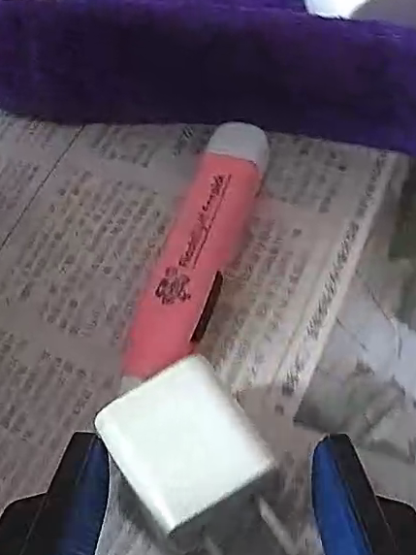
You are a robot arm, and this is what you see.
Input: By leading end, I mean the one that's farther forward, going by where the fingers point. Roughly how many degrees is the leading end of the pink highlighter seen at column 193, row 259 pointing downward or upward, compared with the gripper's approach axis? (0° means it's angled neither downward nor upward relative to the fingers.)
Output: 50° up.
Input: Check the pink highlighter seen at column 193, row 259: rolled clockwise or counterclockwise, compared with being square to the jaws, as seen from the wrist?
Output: CW.
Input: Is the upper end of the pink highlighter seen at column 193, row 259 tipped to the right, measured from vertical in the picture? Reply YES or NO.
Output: YES
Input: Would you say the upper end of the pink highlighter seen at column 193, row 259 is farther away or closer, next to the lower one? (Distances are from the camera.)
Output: Farther away.
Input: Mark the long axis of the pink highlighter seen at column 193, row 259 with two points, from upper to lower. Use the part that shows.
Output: column 250, row 124 and column 138, row 394
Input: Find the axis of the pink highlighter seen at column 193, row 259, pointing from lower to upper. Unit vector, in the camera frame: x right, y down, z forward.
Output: (0.33, -0.84, 0.42)
